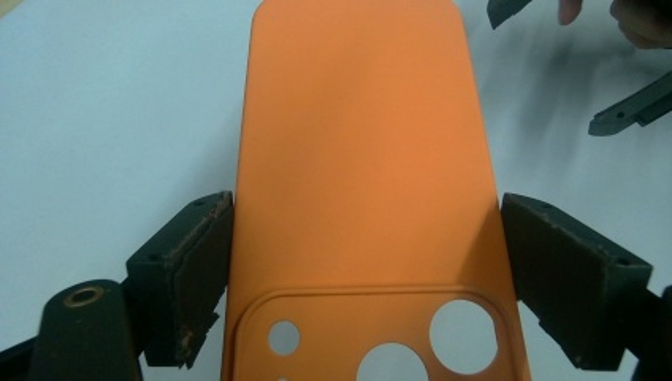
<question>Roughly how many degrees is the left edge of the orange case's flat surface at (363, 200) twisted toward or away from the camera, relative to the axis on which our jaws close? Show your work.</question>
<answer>Normal (right, down, forward): x=0.01, y=-0.37, z=-0.93
Line between the fingertips: x=1.00, y=0.00, z=0.00
Result: 1 degree toward the camera</answer>
